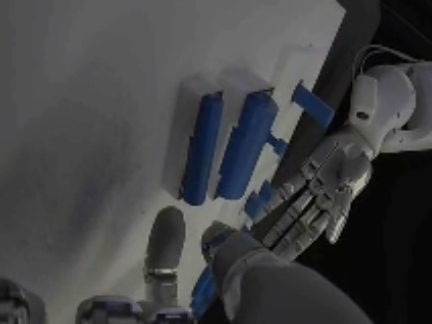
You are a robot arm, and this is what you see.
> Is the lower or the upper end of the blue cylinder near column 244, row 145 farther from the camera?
Lower
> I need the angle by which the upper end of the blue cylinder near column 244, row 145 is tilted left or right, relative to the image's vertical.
22 degrees right
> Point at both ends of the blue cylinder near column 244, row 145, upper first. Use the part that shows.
column 266, row 92 and column 223, row 197
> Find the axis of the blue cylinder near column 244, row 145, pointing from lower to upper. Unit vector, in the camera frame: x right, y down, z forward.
[0.35, -0.80, -0.48]
